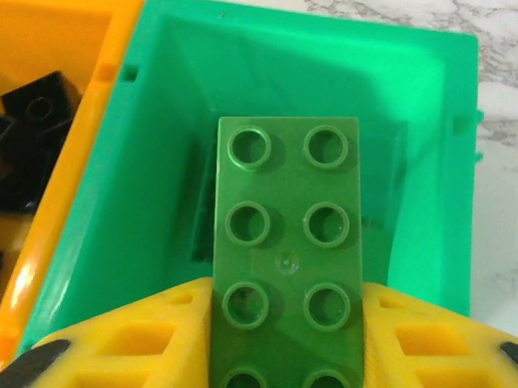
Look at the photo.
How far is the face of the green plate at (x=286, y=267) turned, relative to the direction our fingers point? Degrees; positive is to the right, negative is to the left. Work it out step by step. Normal (right, down, forward): [-0.09, -0.06, -0.99]
Fingers: [0.07, -0.51, 0.86]
Result: -1
